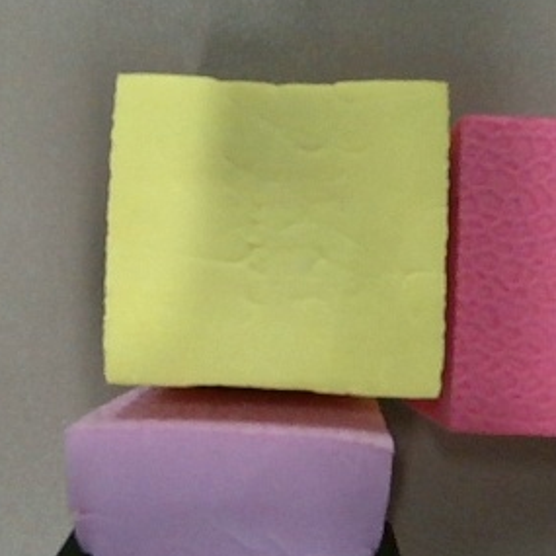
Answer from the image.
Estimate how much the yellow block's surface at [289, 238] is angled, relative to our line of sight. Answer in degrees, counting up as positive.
8
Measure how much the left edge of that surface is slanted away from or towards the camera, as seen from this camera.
1° away
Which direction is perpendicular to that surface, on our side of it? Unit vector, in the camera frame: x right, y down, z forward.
(-0.03, -0.09, -1.00)
